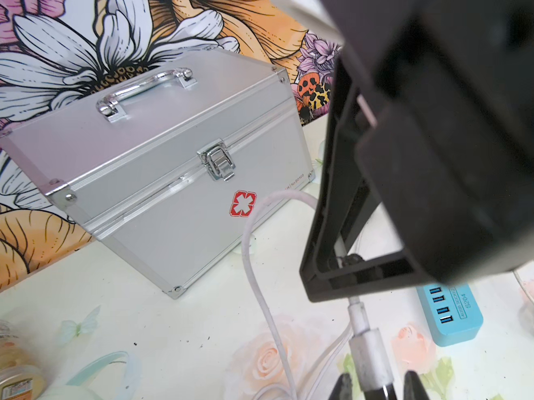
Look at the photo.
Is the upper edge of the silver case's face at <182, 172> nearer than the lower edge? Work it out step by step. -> Normal (right, down, forward): x=0.60, y=0.35, z=-0.72
Result: Yep.
